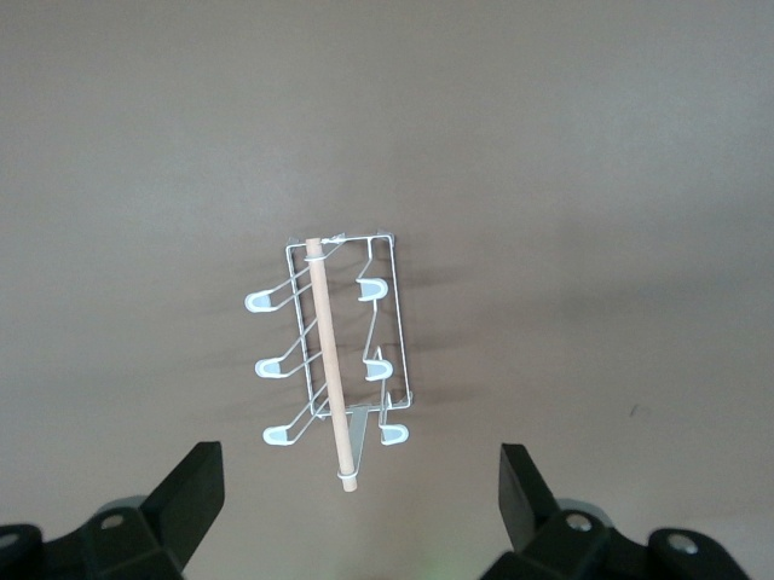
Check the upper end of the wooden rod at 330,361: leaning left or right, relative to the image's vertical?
Left.
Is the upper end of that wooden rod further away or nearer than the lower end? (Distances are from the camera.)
Nearer.
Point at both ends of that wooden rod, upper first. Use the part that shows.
312,238 and 350,491
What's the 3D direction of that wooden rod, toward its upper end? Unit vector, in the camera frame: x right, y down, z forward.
x=-0.12, y=-0.98, z=-0.18
